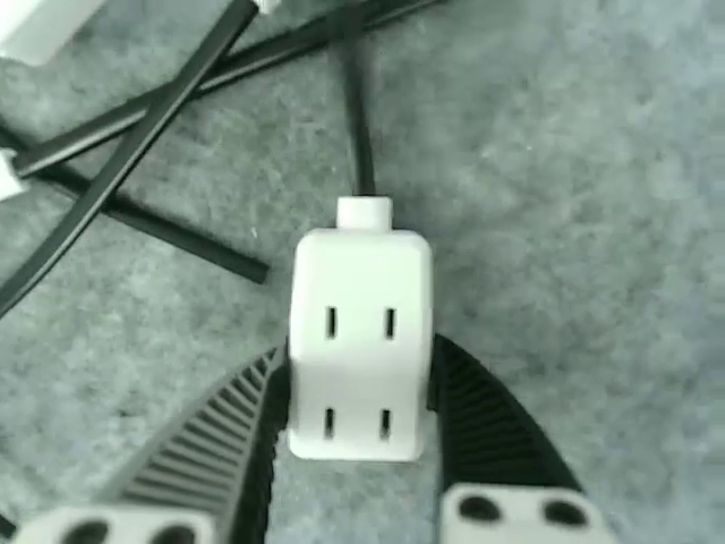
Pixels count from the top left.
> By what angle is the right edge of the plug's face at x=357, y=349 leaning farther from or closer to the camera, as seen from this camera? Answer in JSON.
{"direction": "closer", "degrees": 4}
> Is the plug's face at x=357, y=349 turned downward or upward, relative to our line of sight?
down
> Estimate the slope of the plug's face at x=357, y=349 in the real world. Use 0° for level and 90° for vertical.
8°
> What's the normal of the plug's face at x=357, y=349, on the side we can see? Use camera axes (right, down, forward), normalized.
x=-0.05, y=0.10, z=-0.99
